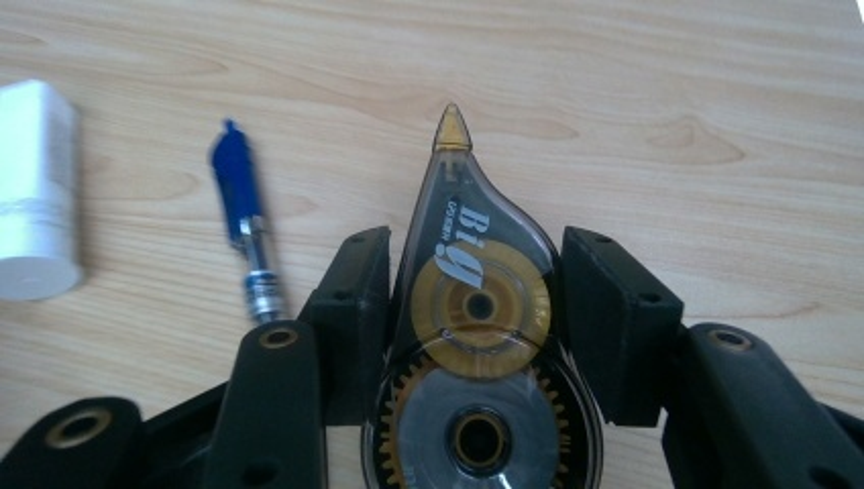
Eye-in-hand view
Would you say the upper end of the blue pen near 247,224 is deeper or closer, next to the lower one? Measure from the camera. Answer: Deeper.
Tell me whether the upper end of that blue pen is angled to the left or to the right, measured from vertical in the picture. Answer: Left.
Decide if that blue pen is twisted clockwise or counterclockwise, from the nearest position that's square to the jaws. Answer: CCW.
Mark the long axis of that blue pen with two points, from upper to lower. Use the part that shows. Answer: 223,121 and 271,321
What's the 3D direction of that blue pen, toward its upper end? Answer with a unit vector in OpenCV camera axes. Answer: x=-0.37, y=-0.83, z=0.42
